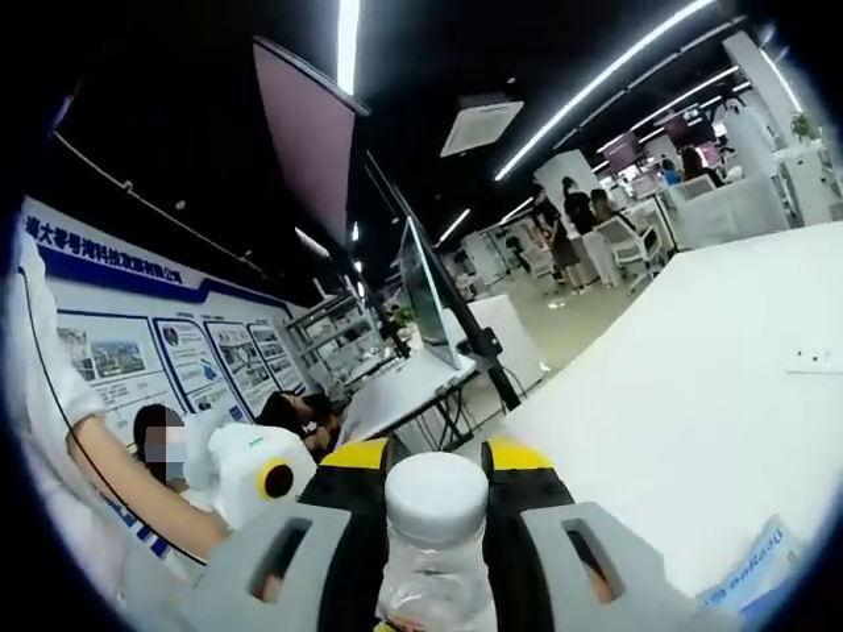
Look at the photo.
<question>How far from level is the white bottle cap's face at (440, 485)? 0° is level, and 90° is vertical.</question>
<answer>34°</answer>
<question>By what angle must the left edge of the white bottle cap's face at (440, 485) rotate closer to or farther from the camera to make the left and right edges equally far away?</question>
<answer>turn it farther from the camera by 2°</answer>
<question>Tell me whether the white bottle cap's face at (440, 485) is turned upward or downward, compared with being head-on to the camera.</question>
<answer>up</answer>
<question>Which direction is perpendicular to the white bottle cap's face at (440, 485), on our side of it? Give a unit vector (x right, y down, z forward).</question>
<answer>(0.00, -0.93, -0.37)</answer>
